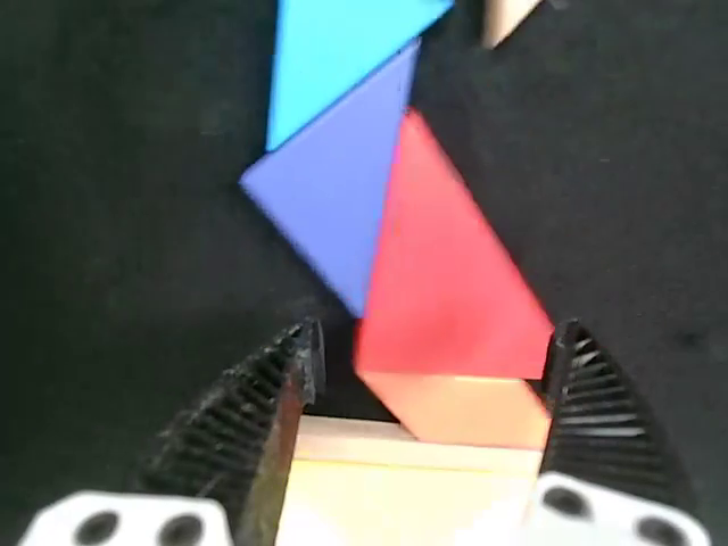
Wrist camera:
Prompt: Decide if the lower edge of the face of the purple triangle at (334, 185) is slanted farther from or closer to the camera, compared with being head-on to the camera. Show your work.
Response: Normal (right, down, forward): x=0.15, y=0.43, z=-0.89
Result: farther

